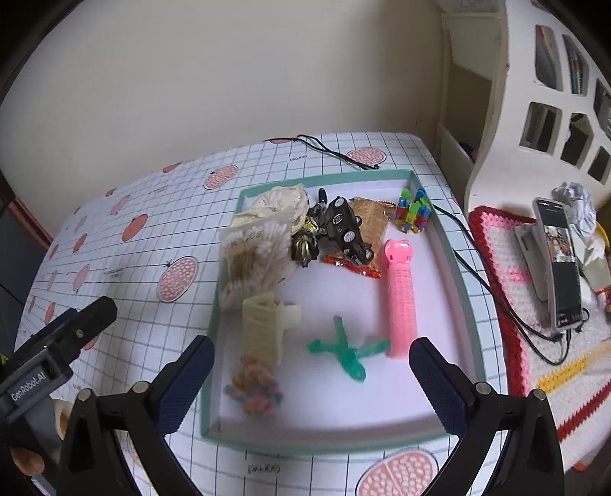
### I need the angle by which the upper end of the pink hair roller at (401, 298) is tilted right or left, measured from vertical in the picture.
left by 3°

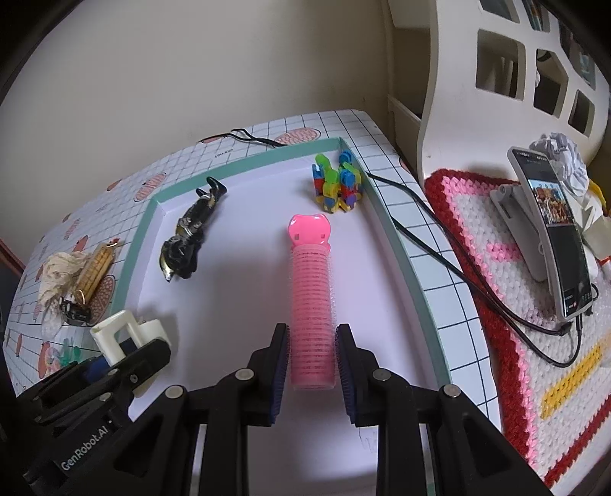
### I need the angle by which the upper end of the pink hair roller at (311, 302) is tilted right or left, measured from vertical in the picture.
left by 2°

